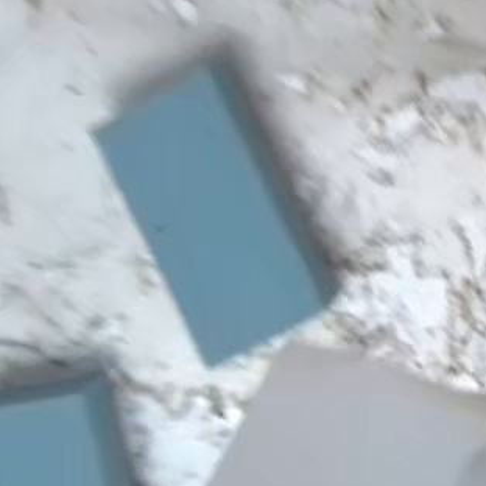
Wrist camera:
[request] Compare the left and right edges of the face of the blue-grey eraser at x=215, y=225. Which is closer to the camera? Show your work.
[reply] Normal (right, down, forward): (-0.33, 0.27, -0.91)
Result: right
